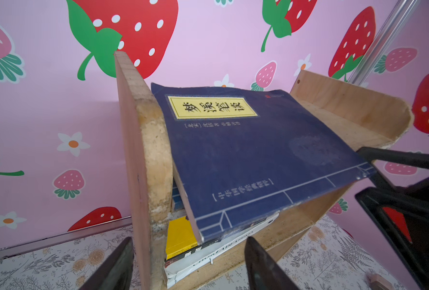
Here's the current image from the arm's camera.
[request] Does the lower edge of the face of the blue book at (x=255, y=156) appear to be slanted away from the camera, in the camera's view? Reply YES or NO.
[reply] NO
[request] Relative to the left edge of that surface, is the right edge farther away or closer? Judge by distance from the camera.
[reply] farther away
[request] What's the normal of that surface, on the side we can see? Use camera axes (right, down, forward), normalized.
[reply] (0.28, -0.72, -0.64)
